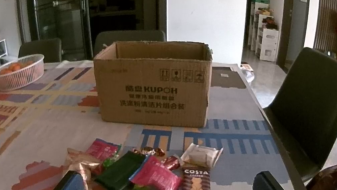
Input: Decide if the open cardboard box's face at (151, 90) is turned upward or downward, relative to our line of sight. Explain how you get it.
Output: Normal (right, down, forward): x=-0.11, y=0.48, z=-0.87
Result: down
